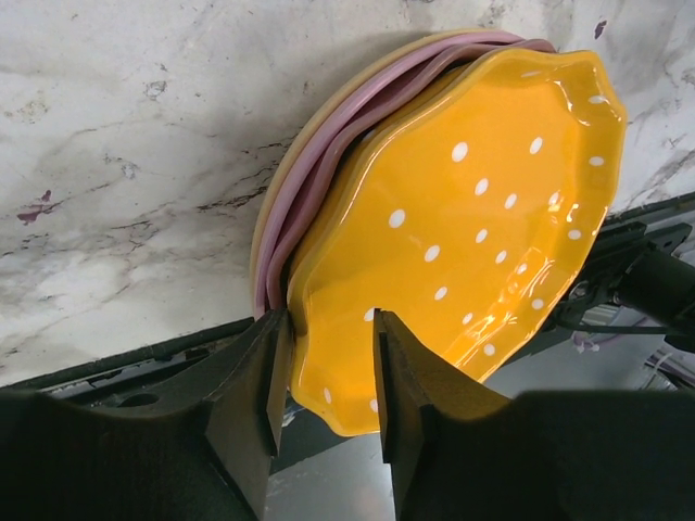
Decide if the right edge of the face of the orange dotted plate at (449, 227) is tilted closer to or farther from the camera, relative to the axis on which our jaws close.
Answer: Farther from the camera.
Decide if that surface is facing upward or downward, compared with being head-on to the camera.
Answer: Downward.
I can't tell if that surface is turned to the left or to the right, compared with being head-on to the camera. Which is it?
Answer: To the right.
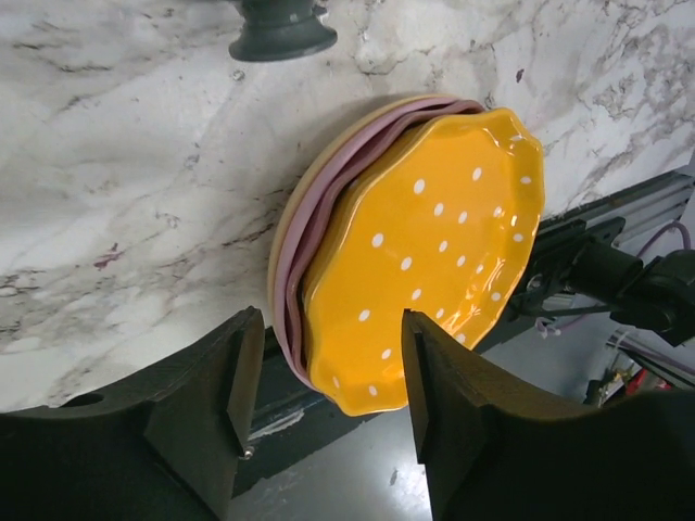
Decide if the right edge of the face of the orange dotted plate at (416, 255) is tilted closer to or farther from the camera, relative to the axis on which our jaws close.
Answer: Farther from the camera.
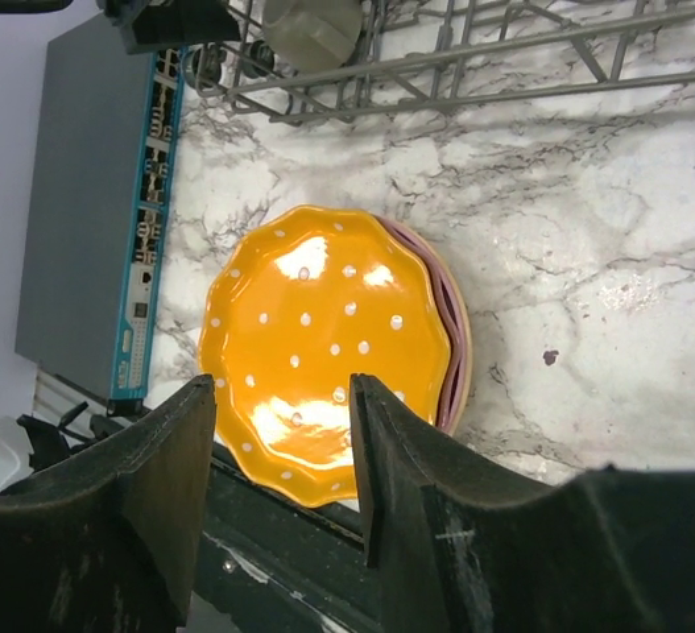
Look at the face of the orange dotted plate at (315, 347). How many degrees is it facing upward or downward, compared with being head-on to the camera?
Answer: 0 degrees.
